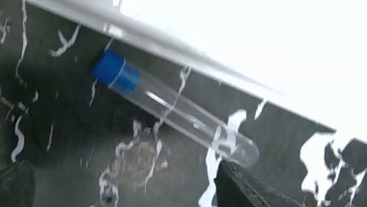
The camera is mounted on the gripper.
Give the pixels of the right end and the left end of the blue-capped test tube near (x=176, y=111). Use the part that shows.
(x=256, y=161) and (x=97, y=61)
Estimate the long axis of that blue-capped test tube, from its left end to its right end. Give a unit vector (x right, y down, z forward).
(0.77, 0.50, 0.38)
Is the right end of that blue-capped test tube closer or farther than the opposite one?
farther
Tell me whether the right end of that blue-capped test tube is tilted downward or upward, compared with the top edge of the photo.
down
